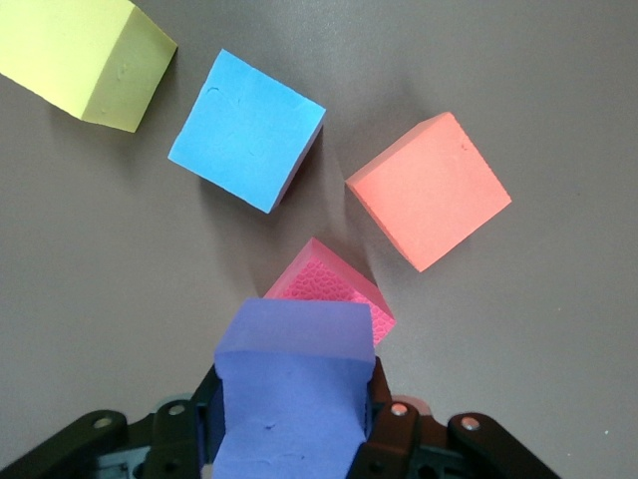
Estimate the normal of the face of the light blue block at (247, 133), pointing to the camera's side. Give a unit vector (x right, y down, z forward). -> (0.02, 0.17, -0.99)
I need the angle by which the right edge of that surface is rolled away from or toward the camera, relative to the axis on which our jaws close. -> away from the camera by 2 degrees
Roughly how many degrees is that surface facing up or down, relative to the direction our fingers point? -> down by 5 degrees
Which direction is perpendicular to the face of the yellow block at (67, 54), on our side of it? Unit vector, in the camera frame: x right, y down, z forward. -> (0.05, 0.19, -0.98)
